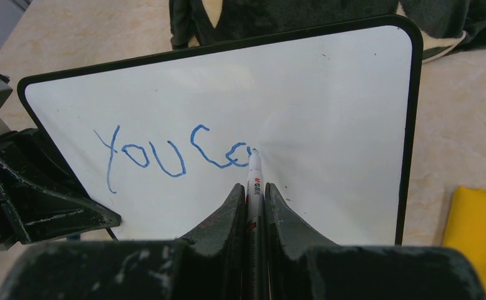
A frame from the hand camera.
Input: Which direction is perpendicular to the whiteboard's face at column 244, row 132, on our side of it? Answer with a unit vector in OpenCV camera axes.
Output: x=-0.24, y=0.53, z=-0.82
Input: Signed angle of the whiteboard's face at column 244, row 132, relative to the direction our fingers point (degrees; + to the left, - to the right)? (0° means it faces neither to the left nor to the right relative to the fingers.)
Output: 11
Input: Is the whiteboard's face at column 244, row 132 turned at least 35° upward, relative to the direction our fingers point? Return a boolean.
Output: False
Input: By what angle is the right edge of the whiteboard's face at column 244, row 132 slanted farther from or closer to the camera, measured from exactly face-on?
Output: Closer by 15°.
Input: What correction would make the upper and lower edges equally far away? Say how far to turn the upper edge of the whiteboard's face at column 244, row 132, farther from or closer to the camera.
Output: Turn it farther from the camera by 29°.
